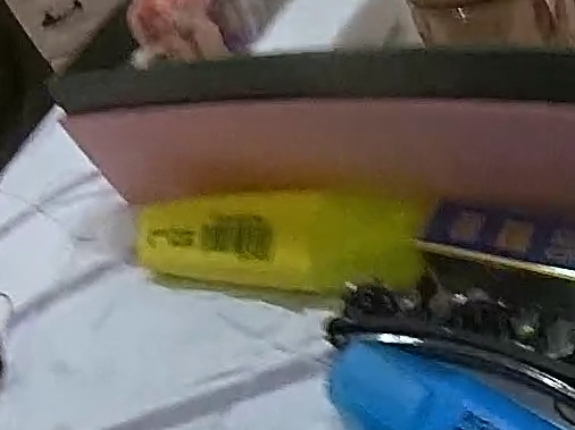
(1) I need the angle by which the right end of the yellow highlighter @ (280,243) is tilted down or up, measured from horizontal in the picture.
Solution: 0 degrees
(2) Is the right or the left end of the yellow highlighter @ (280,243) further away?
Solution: left
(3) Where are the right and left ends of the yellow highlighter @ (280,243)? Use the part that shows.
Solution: (431,243) and (132,245)
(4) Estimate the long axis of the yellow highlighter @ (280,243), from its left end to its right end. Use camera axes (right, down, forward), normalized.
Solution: x=0.80, y=-0.01, z=-0.60
